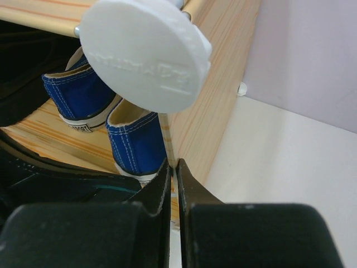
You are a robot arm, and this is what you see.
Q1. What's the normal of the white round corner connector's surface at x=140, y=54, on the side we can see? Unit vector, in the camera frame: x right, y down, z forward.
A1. x=-0.34, y=0.67, z=-0.66

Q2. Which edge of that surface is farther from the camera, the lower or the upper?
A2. Lower.

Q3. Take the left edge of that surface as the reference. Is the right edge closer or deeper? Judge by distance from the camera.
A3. Closer.

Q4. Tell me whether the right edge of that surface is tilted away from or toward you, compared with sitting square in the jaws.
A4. Toward.

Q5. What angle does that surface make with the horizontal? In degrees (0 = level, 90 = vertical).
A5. 79°.

